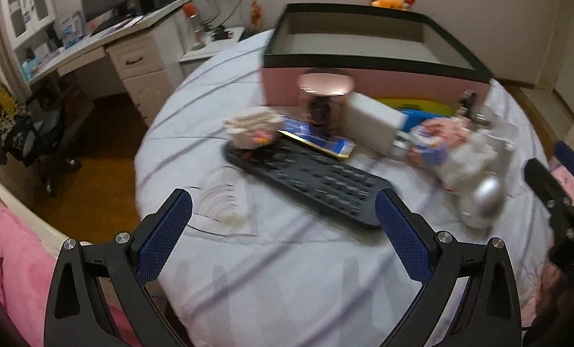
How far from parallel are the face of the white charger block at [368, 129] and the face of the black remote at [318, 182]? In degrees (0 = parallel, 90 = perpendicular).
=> 82 degrees.
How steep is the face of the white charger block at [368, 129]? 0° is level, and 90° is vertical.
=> 82 degrees.
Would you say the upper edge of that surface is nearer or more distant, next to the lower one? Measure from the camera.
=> Nearer.
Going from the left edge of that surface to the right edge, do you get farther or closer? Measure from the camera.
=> Closer.
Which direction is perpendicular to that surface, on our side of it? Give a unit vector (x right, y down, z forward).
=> (-0.68, 0.55, -0.49)
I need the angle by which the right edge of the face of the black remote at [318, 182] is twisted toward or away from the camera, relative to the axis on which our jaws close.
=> 8 degrees toward.
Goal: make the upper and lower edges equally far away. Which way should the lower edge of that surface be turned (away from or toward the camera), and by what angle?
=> Turn it 33 degrees away from the camera.
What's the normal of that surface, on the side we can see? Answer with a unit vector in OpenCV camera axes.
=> (-0.10, -0.58, -0.81)
